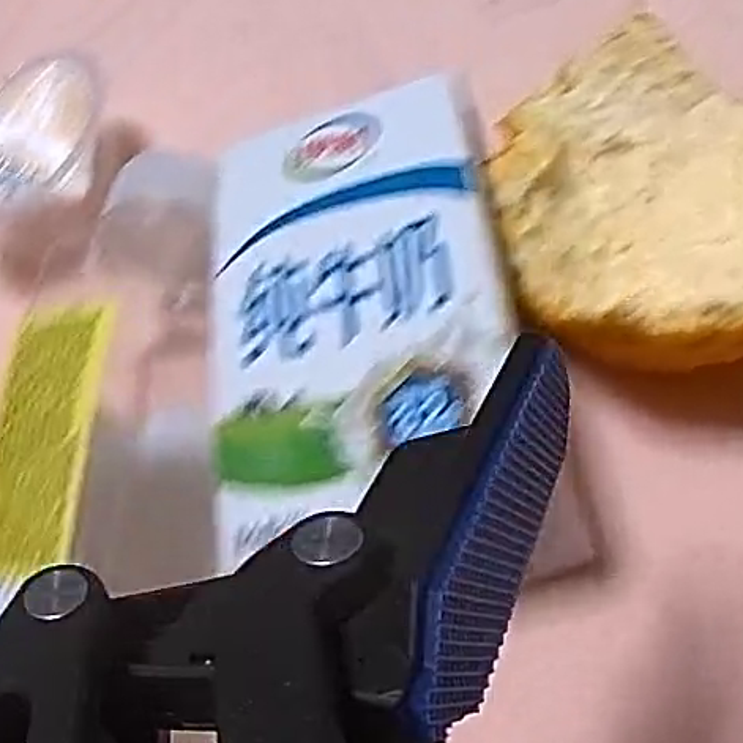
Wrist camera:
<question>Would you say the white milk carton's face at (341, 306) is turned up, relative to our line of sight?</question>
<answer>Yes</answer>
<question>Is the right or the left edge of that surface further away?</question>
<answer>Left</answer>
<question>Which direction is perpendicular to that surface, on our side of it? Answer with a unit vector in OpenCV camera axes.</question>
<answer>x=-0.38, y=-0.46, z=-0.80</answer>
